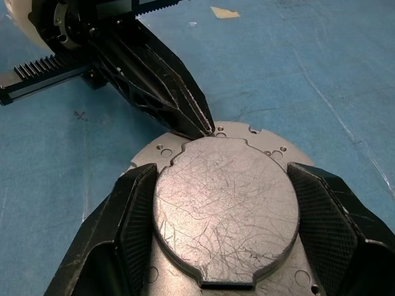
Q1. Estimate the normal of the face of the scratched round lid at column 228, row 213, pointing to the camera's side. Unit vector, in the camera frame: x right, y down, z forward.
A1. x=0.00, y=-0.69, z=-0.73

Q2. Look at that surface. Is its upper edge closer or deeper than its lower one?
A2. deeper

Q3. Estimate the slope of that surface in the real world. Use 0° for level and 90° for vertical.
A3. 9 degrees

